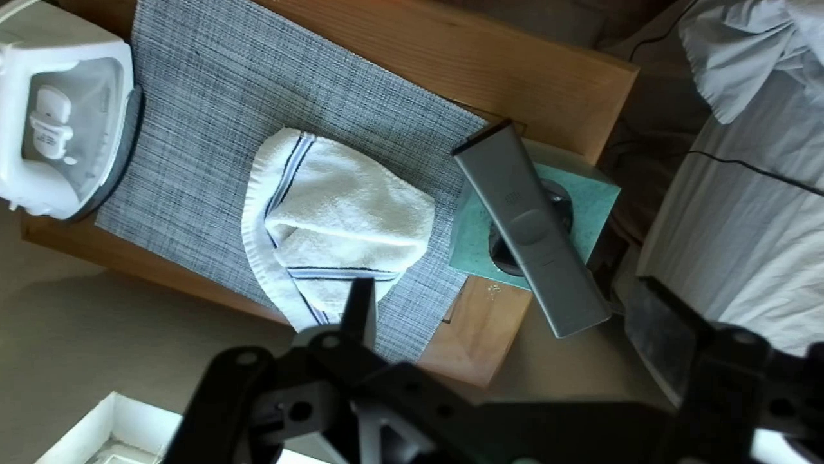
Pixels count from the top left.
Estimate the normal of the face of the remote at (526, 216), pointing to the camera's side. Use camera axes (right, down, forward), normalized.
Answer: x=-0.04, y=0.38, z=-0.92
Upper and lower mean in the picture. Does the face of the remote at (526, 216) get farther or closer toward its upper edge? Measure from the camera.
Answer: closer
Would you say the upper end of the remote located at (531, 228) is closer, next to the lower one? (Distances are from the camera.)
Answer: yep
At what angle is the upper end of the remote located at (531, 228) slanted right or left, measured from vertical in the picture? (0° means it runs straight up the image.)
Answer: 29 deg left
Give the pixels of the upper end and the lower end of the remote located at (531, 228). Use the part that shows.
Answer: (477, 132) and (587, 329)
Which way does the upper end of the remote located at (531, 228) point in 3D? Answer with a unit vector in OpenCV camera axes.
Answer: x=-0.52, y=-0.80, z=-0.30
